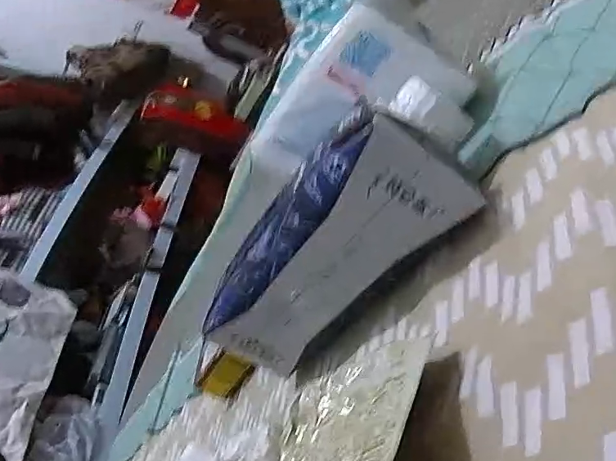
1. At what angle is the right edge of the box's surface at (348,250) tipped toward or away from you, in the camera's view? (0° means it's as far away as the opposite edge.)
8 degrees toward.
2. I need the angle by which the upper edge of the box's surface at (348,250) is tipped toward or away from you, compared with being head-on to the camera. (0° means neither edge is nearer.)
39 degrees toward.
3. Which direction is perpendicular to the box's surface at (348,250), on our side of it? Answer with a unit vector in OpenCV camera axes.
[-0.16, 0.59, -0.79]
